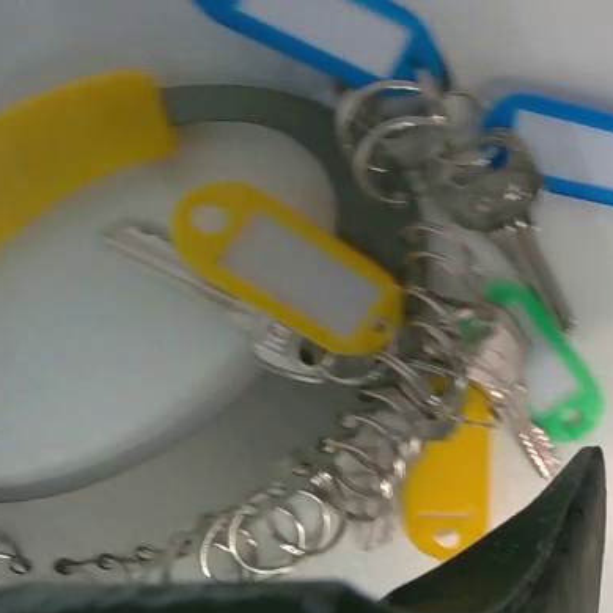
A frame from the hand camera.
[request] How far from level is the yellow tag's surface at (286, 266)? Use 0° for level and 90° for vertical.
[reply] 7 deg
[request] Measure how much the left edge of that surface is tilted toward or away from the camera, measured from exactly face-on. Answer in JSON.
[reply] {"direction": "away", "degrees": 7}
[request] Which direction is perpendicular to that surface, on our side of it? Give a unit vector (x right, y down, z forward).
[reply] [-0.11, 0.06, -0.99]
